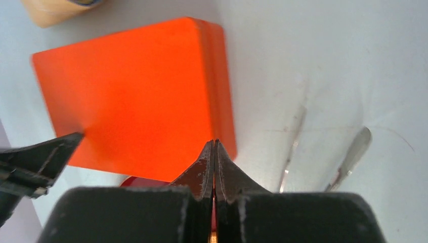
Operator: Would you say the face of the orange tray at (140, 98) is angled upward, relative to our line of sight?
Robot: Nope
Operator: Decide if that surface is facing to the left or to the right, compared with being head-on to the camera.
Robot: Left
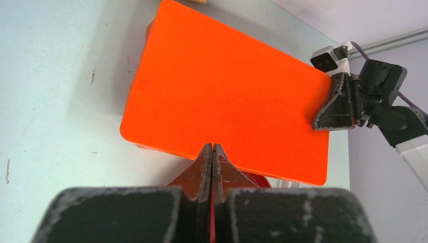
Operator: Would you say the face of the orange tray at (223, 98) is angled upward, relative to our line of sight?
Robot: Yep
